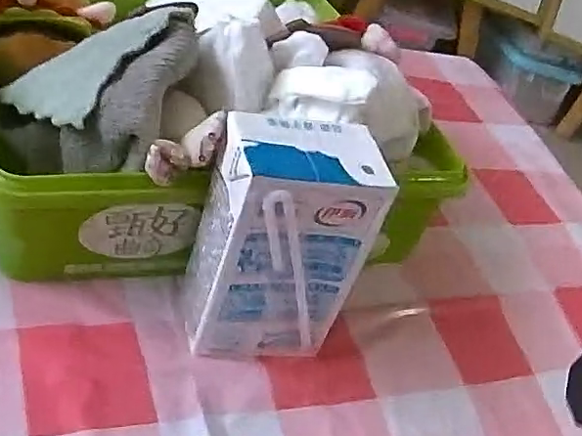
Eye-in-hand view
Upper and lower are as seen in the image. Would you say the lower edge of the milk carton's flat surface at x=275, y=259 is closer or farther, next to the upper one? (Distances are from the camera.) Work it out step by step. Normal (right, down, forward): x=0.27, y=0.67, z=-0.69
Result: farther
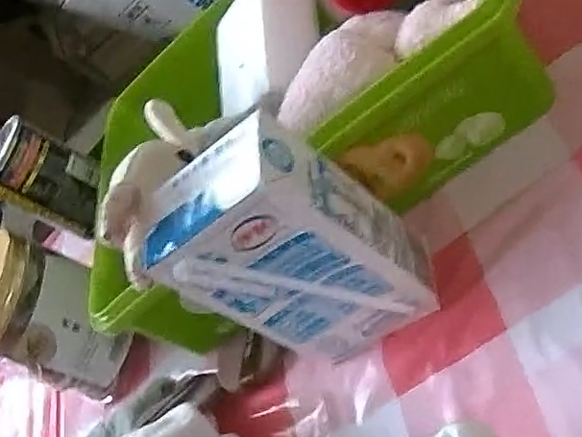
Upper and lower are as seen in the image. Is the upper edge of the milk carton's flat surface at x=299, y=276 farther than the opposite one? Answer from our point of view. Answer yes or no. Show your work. Normal (right, down, forward): x=0.07, y=0.71, z=-0.70
Result: no
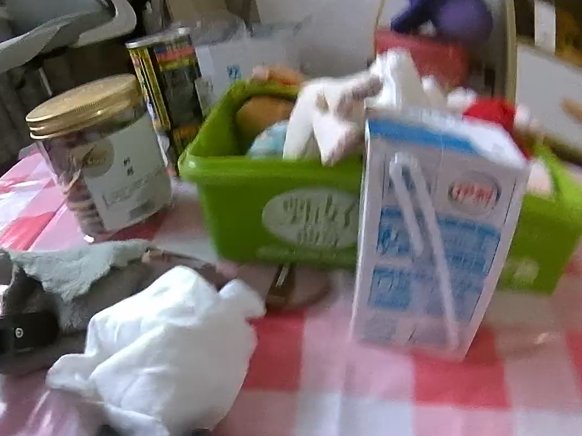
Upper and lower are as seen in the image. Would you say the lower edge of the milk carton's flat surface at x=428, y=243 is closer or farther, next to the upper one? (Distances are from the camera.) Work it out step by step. Normal (right, down, forward): x=-0.15, y=0.52, z=-0.84
Result: farther
